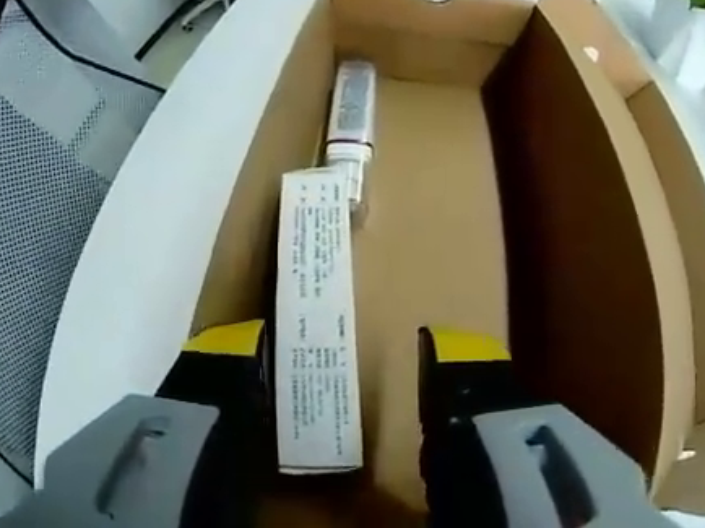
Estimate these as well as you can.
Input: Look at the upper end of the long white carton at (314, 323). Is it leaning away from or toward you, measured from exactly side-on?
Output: away from me
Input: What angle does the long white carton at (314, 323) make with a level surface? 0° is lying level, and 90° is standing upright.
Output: 7°
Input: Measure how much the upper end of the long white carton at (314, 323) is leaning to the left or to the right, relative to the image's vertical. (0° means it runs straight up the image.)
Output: 1° to the left
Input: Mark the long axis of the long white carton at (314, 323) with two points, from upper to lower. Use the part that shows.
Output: (314, 169) and (320, 473)
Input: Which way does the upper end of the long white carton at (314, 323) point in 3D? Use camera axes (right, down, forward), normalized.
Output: [-0.06, -0.89, 0.46]
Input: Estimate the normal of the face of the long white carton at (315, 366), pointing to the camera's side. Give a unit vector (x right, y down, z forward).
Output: [0.00, -0.48, -0.88]
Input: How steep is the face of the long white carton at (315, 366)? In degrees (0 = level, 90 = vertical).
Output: 8°
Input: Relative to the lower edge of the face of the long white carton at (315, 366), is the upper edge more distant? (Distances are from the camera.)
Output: yes
